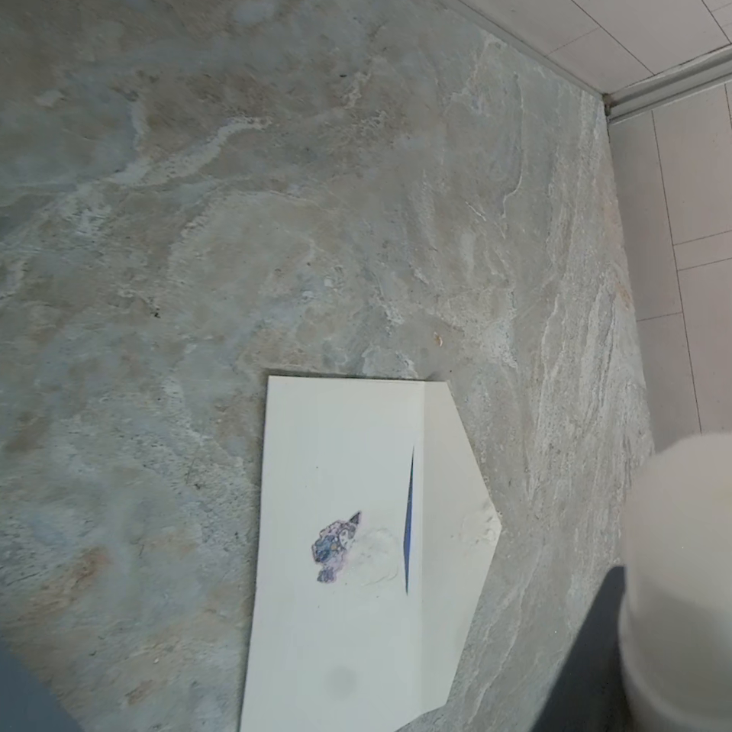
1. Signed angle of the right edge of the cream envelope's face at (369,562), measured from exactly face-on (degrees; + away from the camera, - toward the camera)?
36
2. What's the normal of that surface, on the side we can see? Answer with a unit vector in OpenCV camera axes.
x=0.56, y=-0.10, z=-0.82
